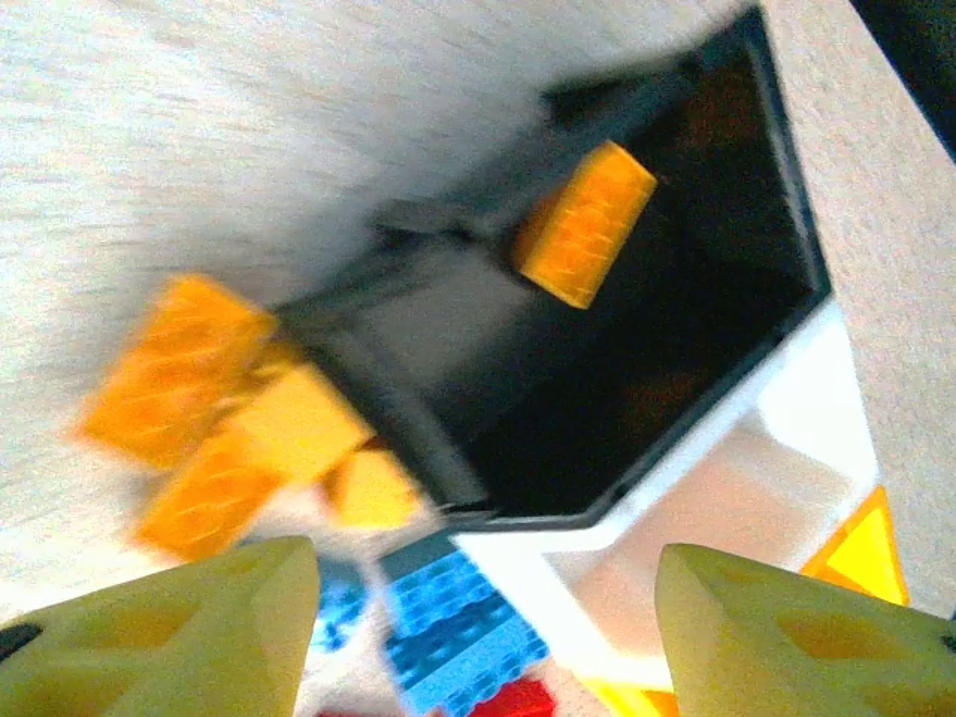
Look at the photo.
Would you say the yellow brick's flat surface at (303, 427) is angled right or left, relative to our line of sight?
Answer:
Right.
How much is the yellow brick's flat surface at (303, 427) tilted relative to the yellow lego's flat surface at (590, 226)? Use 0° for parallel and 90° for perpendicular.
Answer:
3°.
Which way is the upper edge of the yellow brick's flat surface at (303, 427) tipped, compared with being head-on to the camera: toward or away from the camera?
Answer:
Toward.
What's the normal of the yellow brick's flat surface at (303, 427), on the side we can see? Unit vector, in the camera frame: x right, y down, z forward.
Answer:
[0.43, 0.28, -0.86]
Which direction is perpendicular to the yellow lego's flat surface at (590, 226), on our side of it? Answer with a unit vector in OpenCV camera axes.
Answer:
[0.39, 0.29, -0.87]
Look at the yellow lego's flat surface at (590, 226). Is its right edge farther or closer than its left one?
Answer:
Farther.
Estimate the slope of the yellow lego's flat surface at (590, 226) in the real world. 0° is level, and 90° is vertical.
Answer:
3°.
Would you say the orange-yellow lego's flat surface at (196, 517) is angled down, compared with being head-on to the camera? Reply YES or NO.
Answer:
YES
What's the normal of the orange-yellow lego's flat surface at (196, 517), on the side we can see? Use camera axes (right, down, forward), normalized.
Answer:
[0.42, 0.31, -0.86]
